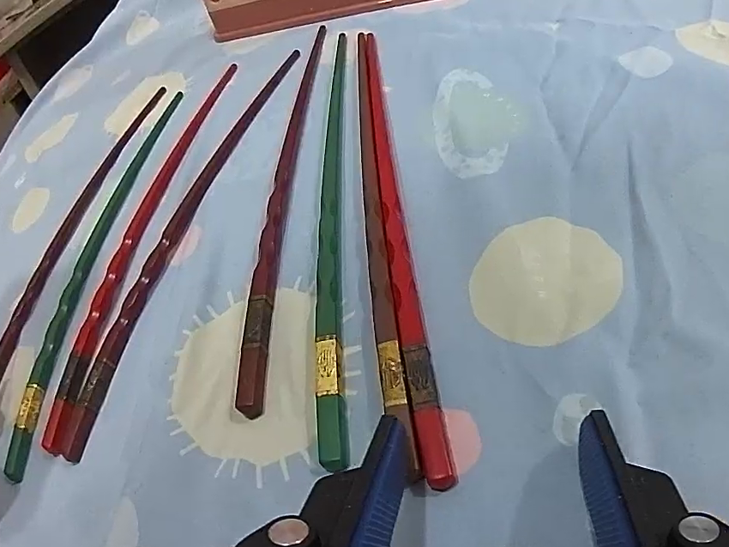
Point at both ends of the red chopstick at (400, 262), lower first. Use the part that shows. (443, 489) and (369, 33)
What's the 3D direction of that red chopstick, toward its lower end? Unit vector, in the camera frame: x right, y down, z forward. (0.08, 0.76, -0.64)
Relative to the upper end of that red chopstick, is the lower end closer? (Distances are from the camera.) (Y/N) Y
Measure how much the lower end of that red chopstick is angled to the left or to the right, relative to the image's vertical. 9 degrees right
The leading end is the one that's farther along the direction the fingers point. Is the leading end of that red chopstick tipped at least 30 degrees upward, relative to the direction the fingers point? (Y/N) Y
